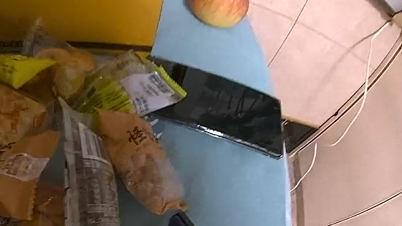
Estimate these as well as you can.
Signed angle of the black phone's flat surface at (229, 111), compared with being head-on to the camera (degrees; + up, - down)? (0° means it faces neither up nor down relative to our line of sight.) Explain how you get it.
Normal (right, down, forward): x=0.33, y=-0.52, z=-0.79
Result: 35
